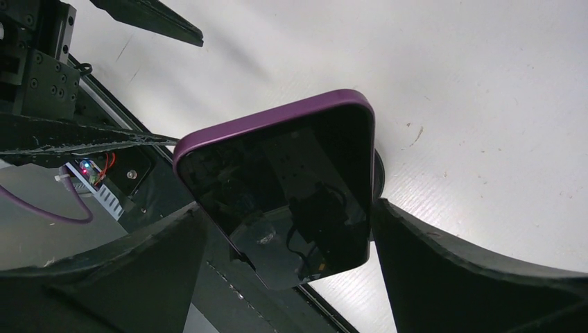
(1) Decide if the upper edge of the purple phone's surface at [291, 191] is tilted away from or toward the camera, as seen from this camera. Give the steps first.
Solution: Normal (right, down, forward): (0.14, 0.68, -0.72)
Result: toward
